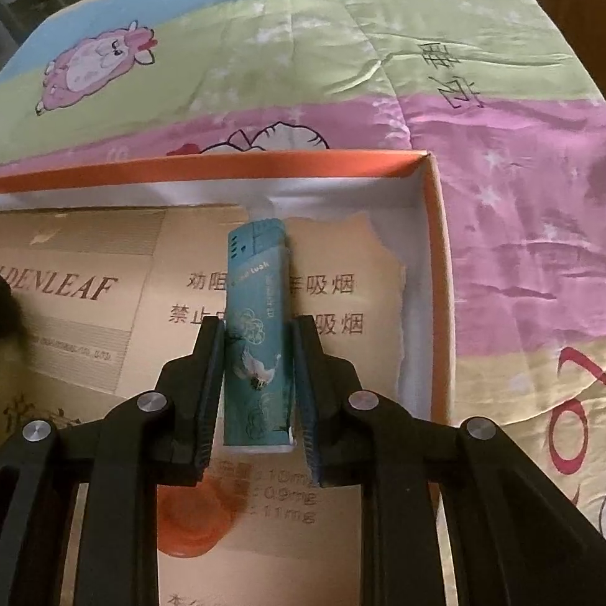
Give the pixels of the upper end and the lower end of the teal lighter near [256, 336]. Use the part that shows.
[258, 218] and [255, 452]

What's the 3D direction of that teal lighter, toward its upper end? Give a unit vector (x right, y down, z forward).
x=-0.05, y=-0.89, z=0.45

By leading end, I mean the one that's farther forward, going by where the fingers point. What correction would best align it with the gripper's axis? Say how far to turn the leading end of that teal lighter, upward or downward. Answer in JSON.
{"turn": "down", "degrees": 37}

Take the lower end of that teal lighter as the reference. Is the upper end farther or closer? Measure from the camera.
Farther

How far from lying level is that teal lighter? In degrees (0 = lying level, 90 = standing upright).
8 degrees

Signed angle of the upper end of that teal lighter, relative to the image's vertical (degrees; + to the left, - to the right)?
-1

